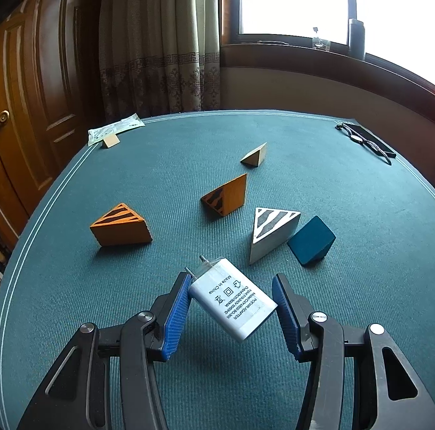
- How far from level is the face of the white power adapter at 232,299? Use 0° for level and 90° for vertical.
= 7°
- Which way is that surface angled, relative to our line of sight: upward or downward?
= Up
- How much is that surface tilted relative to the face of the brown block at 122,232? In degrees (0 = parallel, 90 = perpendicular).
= 82°
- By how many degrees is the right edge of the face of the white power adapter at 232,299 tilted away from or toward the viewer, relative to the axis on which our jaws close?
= 3° toward
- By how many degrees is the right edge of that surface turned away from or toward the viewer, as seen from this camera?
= 2° toward
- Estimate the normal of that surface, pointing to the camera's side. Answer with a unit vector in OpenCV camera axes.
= (-0.09, -0.63, -0.77)
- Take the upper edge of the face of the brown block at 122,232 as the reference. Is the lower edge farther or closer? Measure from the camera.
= Farther
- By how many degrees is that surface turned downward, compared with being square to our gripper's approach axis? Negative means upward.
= 30
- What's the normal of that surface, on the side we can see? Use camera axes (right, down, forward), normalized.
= (0.08, 0.67, -0.74)
